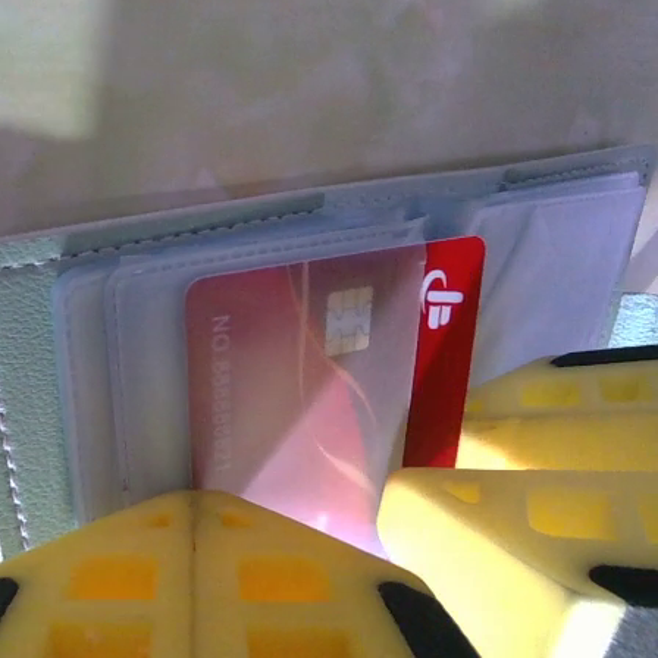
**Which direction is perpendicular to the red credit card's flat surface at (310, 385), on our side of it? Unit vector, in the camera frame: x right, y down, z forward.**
x=0.60, y=0.36, z=-0.71

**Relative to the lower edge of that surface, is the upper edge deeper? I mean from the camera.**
no

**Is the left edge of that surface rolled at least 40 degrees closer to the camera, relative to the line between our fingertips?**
no

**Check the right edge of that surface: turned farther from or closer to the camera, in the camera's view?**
farther from the camera

